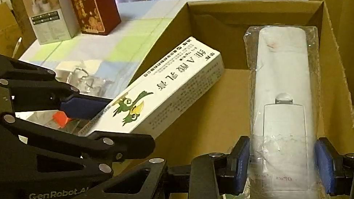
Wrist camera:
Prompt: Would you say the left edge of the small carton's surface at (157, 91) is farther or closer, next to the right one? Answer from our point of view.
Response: Farther

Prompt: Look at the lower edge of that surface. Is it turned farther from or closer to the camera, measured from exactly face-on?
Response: Closer to the camera

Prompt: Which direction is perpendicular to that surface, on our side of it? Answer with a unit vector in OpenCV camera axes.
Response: (-0.30, -0.60, -0.74)

